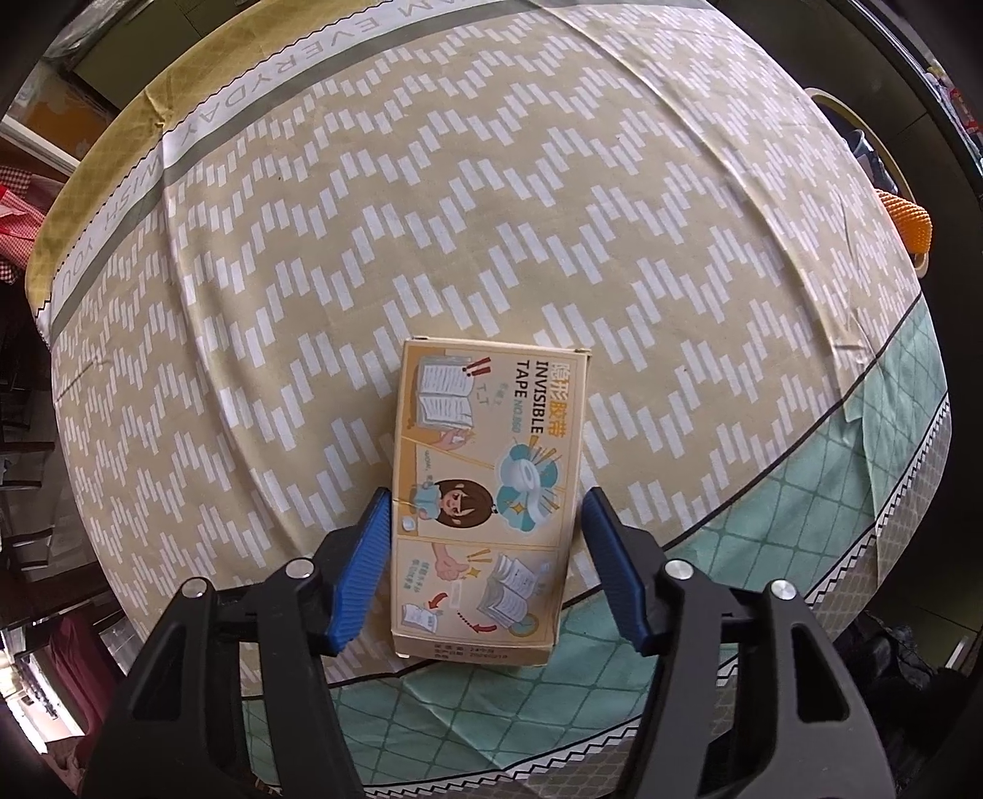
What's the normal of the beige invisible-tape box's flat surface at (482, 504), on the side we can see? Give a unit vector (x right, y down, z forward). x=-0.01, y=-0.04, z=-1.00
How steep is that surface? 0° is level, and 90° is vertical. 1°.
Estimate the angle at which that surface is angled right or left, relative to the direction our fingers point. Left by 2°.
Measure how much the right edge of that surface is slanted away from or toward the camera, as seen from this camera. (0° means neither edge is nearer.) Toward by 2°.
